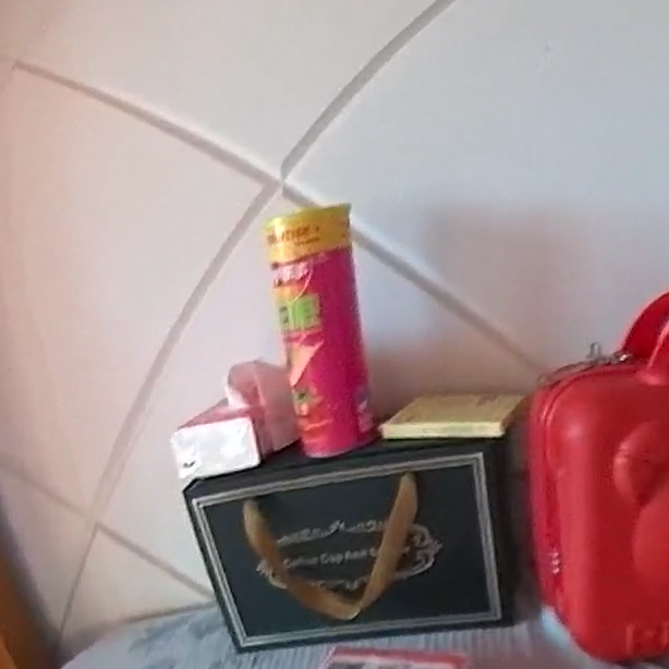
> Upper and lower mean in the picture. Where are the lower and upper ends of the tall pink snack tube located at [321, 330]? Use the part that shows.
[343, 453] and [305, 208]
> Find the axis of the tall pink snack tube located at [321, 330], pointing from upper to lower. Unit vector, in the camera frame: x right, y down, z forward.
(0.18, 0.97, 0.15)
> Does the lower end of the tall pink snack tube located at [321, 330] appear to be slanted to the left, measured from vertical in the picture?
no
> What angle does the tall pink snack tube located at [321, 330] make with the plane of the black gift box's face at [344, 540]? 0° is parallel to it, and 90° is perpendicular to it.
2 degrees
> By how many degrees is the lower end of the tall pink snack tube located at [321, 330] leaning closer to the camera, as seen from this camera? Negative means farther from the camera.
-8
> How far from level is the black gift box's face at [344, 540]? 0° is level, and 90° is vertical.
90 degrees
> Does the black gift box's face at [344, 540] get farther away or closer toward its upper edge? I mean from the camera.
closer
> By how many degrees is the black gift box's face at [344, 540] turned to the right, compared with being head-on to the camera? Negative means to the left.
-14
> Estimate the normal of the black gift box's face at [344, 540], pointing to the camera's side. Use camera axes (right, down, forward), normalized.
(-0.26, 0.16, -0.95)
